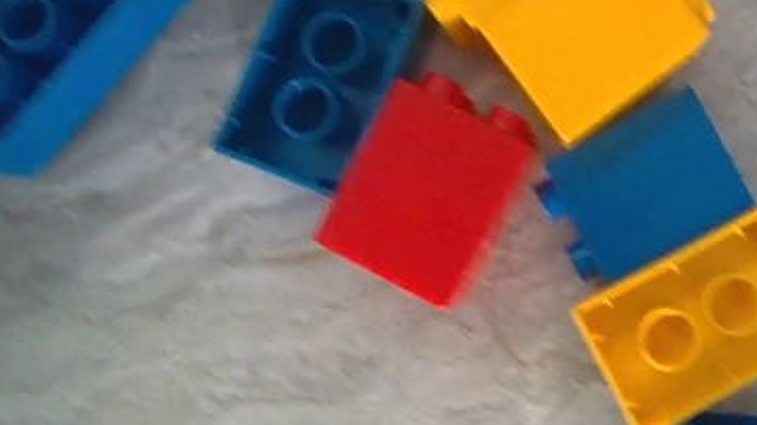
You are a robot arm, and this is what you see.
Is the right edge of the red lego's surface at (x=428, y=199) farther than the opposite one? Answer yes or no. no
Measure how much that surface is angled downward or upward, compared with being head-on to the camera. 2° up
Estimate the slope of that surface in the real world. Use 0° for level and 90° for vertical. 1°
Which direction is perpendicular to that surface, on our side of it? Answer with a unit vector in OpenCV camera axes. x=-0.24, y=-0.02, z=-0.97
